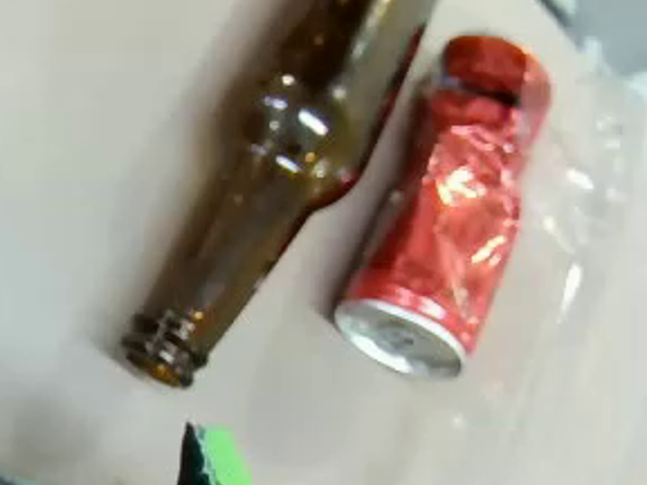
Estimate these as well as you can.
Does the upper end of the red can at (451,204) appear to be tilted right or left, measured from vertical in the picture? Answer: right
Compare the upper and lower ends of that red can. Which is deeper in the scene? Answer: the upper end
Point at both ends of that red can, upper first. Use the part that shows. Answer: (499,37) and (389,367)
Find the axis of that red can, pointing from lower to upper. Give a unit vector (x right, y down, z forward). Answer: x=0.38, y=-0.84, z=0.38
